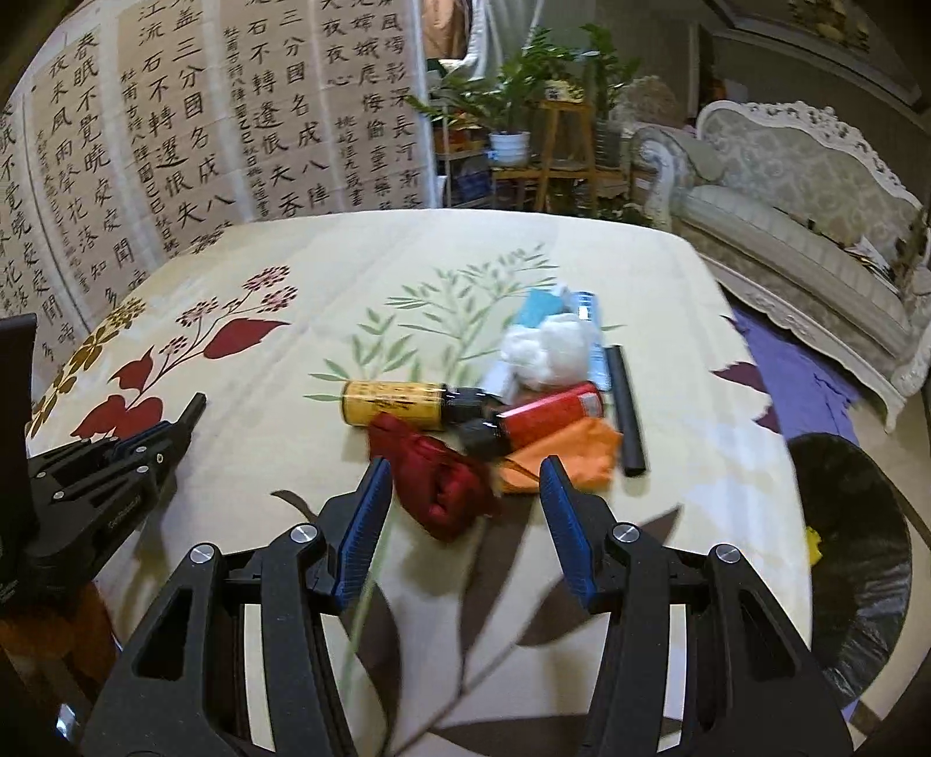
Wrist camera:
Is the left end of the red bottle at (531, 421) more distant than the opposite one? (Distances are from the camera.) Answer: no
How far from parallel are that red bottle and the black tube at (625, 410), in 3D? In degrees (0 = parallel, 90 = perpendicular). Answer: 62 deg
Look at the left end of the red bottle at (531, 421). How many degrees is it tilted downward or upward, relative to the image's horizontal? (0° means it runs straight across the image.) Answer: down by 23 deg
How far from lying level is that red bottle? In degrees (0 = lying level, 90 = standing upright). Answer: 5 deg
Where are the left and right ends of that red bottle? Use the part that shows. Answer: (463, 449) and (599, 392)
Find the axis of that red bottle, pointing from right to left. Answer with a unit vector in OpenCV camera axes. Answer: (-0.93, 0.34, -0.14)
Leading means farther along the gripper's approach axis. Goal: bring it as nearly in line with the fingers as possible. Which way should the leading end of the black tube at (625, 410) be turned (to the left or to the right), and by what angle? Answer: turn it left by 9 deg
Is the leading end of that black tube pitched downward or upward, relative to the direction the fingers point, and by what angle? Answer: up by 30 deg
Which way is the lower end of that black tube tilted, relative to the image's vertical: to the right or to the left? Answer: right
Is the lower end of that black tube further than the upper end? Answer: no
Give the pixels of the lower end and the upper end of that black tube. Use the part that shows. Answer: (636, 476) and (611, 345)
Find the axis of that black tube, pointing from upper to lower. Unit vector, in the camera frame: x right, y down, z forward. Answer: (-0.14, 0.70, -0.70)
